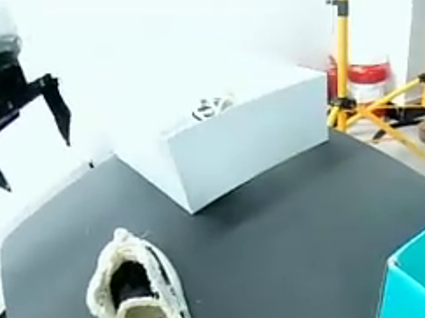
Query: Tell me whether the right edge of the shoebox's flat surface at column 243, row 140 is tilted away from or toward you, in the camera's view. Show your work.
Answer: Normal (right, down, forward): (0.51, 0.32, -0.80)
Result: Away
